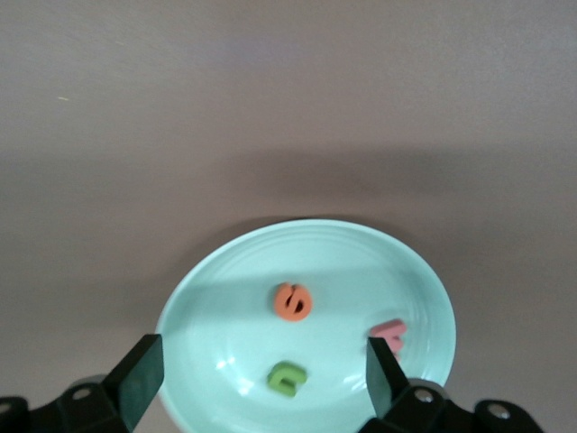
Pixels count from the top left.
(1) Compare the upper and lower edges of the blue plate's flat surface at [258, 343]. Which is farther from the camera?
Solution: Lower
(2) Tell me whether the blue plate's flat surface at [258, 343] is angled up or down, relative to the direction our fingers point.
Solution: Down
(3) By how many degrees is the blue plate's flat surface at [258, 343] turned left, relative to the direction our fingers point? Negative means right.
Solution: -5
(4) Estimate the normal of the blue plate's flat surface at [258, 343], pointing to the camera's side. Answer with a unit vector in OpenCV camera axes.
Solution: [0.09, 0.31, -0.95]
